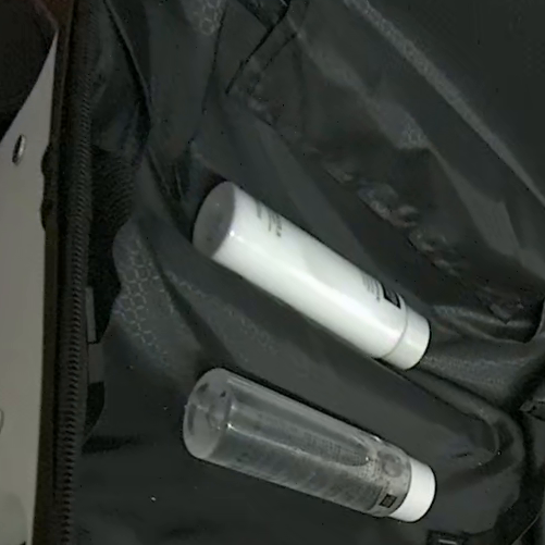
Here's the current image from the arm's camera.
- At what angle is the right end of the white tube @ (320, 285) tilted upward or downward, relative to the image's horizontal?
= 33° down
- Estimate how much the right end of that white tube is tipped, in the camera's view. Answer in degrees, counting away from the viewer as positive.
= 31
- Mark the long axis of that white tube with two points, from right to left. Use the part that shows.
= (424, 353) and (201, 208)
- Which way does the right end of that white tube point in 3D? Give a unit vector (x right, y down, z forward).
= [0.78, 0.42, 0.46]
